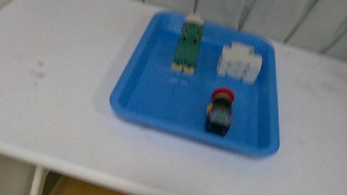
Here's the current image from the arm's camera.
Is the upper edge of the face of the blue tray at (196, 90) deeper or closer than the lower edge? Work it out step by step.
Normal (right, down, forward): (0.19, -0.72, -0.67)
Result: deeper
